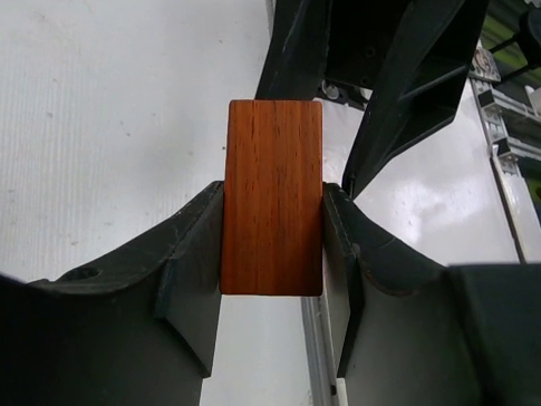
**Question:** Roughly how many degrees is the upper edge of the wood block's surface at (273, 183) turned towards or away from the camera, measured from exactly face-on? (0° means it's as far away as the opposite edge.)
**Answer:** Away from the camera by 13°.

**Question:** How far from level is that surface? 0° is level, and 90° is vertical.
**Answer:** 42°.

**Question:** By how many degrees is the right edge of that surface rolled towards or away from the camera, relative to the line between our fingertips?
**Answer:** Towards the camera by 1°.

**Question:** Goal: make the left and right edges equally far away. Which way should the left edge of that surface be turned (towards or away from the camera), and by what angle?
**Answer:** Turn it towards the camera by 4°.

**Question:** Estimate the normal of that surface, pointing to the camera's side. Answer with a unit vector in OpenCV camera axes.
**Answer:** [-0.07, -0.18, -0.98]

